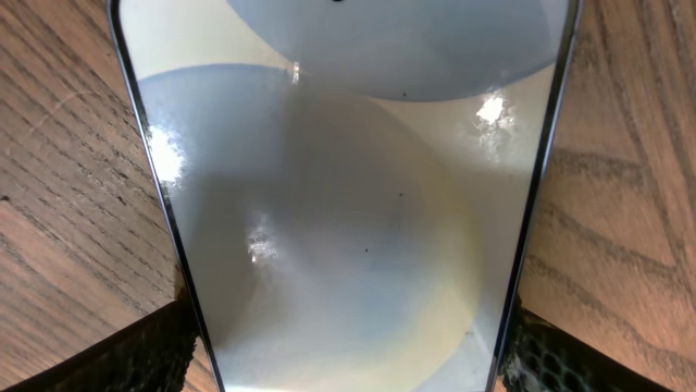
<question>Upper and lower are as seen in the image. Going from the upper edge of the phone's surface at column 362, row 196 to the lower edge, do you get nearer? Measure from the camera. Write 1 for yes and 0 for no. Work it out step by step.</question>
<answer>Normal (right, down, forward): [-0.02, 0.40, -0.91]
Result: 0</answer>
